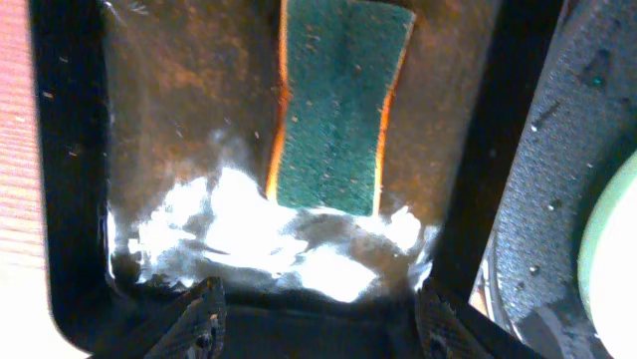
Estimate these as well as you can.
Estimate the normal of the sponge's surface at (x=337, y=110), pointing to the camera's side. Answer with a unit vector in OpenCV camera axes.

x=0.08, y=0.28, z=-0.96

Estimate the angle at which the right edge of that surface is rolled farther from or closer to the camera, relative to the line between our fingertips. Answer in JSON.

{"direction": "farther", "degrees": 5}

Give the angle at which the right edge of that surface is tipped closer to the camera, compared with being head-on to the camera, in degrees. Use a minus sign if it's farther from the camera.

-8

